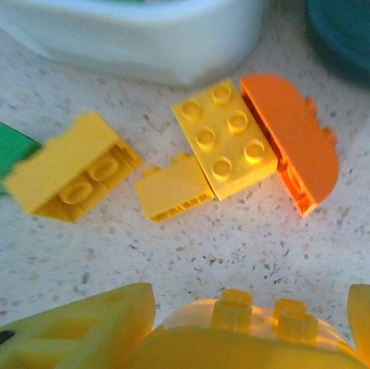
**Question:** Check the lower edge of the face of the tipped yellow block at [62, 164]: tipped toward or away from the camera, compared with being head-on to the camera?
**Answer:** Toward

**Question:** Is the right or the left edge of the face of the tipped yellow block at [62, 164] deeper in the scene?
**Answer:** Left

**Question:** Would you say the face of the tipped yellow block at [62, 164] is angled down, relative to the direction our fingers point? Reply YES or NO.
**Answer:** NO

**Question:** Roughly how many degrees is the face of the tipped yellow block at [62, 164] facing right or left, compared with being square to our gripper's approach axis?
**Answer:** 2 degrees left

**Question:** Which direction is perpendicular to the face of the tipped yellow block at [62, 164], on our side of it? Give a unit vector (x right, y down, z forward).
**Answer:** (-0.24, -0.24, -0.94)

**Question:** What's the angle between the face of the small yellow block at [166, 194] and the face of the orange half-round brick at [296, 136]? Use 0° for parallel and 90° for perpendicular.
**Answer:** 6 degrees

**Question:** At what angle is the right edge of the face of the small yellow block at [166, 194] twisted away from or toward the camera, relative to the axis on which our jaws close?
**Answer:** 7 degrees toward

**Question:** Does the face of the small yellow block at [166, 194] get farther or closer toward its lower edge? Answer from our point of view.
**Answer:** Closer

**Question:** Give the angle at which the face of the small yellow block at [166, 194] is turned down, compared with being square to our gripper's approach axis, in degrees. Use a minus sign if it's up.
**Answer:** -36

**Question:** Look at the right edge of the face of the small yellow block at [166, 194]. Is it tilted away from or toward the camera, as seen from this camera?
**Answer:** Toward

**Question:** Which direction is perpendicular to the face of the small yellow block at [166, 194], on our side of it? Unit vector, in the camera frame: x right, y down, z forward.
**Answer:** (-0.32, -0.18, -0.93)

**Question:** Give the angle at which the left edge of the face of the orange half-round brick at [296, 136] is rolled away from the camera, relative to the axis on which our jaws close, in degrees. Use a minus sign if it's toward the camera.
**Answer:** 1

